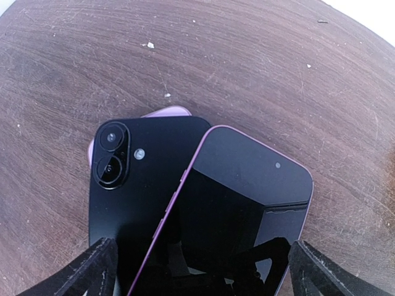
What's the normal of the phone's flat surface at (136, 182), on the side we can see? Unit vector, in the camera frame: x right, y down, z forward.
[-0.01, -0.27, -0.96]
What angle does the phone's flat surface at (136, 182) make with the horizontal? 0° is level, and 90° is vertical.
1°
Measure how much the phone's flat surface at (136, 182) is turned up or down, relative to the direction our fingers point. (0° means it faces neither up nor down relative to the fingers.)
40° up
